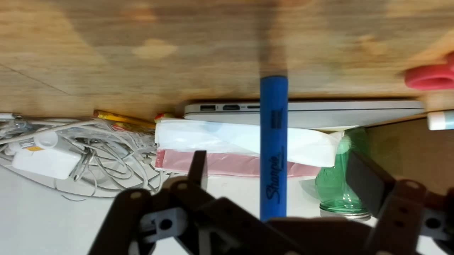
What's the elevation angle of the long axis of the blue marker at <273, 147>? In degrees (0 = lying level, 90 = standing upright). 82°
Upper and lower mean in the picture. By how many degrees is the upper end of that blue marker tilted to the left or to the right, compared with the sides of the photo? Right by 1°
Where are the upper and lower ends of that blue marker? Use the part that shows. <274, 76> and <272, 222>
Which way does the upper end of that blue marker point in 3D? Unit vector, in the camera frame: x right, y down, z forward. [0.01, -1.00, -0.02]
